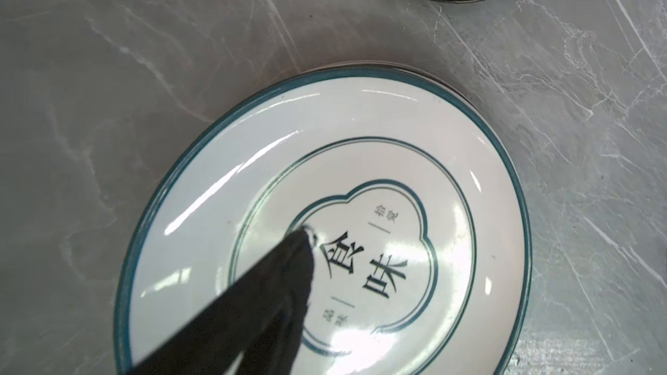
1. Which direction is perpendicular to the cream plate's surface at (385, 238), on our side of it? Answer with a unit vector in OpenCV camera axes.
[-0.12, 0.20, -0.97]
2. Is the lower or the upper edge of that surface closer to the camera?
Upper
